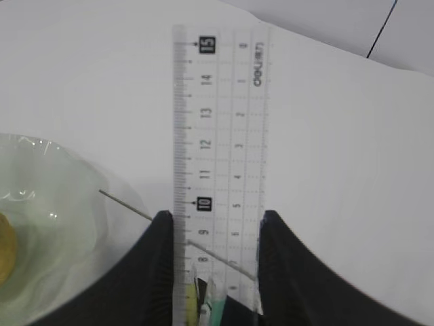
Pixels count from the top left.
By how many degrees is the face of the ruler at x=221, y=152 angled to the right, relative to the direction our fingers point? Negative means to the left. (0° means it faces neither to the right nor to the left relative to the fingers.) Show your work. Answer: Normal (right, down, forward): [-0.03, 0.25, -0.97]
Fingers: [-0.02, -0.45, 0.89]
Result: -3
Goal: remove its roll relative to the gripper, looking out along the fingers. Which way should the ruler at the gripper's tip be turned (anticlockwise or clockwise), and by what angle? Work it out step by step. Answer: Ends: upper x=220, y=26; lower x=223, y=325
Axis, lower to upper (right, down, forward): [-0.01, -0.97, -0.25]
Fingers: [-0.02, -0.45, 0.89]
Result: Turn it 1 degree clockwise
